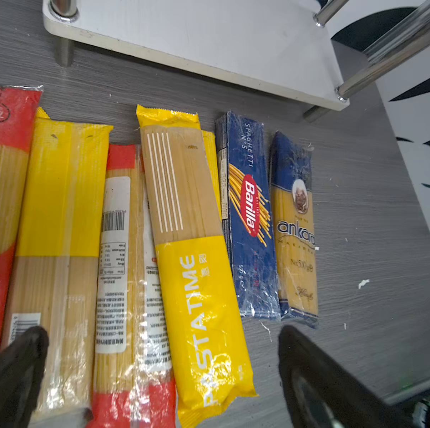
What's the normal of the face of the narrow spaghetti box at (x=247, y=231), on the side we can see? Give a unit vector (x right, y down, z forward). (0.53, -0.26, -0.81)
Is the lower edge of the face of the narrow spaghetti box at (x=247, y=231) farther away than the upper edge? no
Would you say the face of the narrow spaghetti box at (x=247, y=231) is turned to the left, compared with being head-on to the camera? no
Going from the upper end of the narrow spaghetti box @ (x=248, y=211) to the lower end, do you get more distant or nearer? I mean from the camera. nearer
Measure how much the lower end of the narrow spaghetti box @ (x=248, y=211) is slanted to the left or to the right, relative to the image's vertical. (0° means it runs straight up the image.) right by 5°
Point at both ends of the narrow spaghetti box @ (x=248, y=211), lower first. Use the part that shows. (x=257, y=318) and (x=239, y=109)
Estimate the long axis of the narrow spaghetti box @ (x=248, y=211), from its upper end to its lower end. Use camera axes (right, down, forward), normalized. (0.04, 0.96, -0.29)
